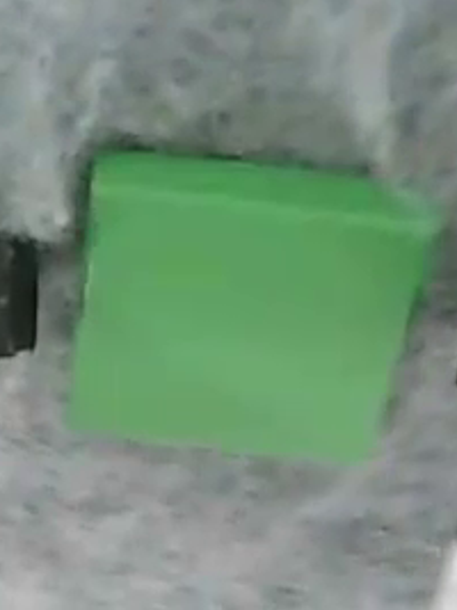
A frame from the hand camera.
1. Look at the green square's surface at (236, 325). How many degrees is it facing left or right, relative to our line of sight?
2 degrees right
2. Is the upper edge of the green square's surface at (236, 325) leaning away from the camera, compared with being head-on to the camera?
no
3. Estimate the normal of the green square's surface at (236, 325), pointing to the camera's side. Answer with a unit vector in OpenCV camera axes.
(0.02, 0.66, -0.75)
